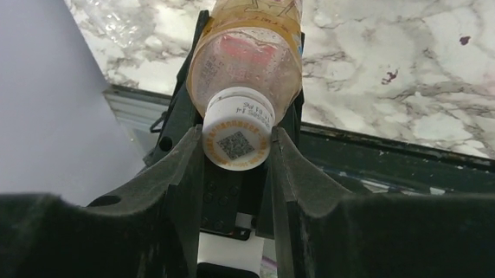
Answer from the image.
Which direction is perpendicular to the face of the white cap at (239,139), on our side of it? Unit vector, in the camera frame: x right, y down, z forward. [-0.03, 0.61, -0.79]
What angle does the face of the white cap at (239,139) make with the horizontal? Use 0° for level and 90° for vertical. 32°
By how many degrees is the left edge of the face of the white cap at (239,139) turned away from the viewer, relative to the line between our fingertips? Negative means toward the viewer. 1
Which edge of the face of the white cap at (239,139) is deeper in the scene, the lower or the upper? The lower edge
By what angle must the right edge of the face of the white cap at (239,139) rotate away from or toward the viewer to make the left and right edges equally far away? Turn it 3° away from the viewer
